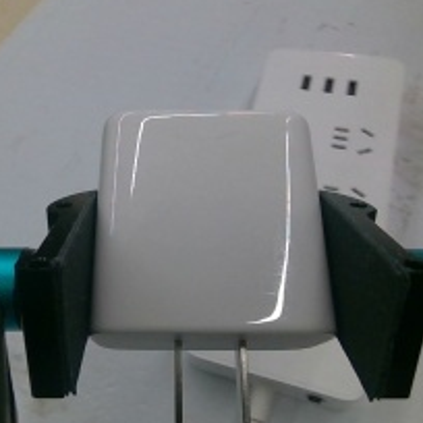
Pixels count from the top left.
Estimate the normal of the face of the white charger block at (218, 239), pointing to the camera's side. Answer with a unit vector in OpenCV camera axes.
[0.05, -0.40, -0.92]
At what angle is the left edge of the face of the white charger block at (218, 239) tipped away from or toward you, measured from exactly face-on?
4 degrees toward.
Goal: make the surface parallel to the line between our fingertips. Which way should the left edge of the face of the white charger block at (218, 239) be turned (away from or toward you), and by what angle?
Turn it 3 degrees toward me.
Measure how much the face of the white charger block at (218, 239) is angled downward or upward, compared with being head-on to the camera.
20 degrees up.
